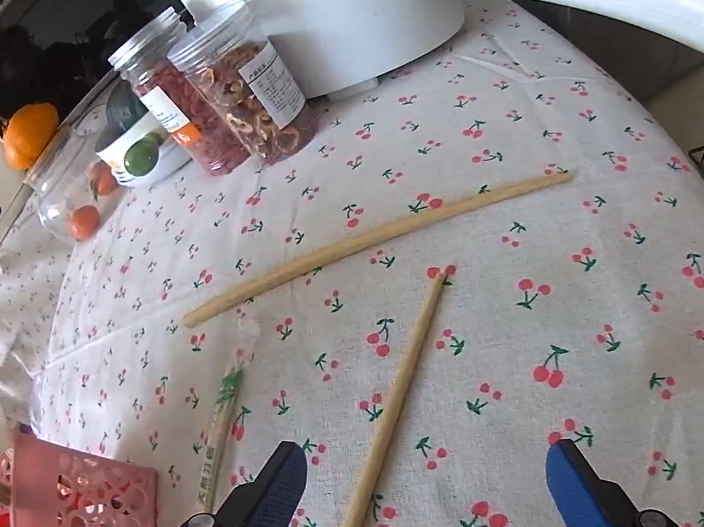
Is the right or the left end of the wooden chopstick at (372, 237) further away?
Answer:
left
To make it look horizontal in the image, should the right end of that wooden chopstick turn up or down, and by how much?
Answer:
turn it down by 21°
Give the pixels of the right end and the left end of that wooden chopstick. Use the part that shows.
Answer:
(571, 176) and (182, 322)
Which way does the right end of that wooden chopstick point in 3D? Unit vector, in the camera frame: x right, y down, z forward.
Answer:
(0.91, -0.34, -0.21)
